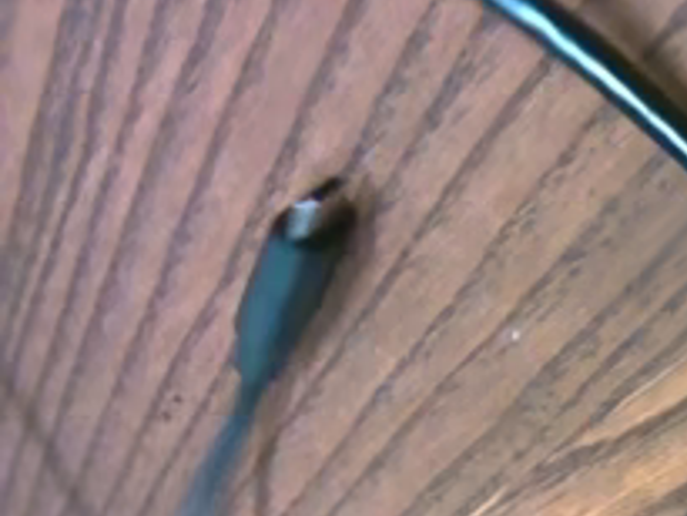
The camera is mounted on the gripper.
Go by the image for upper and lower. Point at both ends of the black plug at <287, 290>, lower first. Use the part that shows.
<238, 401> and <336, 179>
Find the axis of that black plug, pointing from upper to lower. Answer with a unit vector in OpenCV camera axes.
(-0.29, 0.62, 0.73)
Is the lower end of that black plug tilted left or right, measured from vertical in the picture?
left
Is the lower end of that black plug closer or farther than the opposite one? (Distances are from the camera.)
farther
